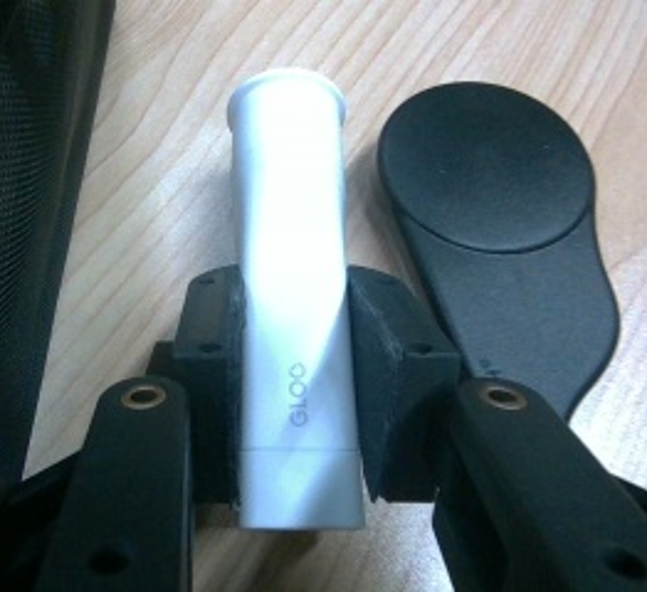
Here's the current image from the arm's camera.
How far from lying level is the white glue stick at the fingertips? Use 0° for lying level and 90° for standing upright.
13 degrees
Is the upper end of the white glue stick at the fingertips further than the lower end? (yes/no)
yes
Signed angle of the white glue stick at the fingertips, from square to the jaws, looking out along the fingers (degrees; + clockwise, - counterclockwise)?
0
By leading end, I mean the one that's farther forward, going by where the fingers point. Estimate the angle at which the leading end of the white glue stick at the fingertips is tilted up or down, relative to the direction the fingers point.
59 degrees up
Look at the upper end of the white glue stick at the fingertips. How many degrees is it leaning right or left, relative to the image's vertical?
2 degrees left
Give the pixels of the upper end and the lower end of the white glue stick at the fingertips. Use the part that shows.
(289, 69) and (301, 529)
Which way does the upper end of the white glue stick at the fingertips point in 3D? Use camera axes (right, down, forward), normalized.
x=-0.04, y=-0.97, z=0.23
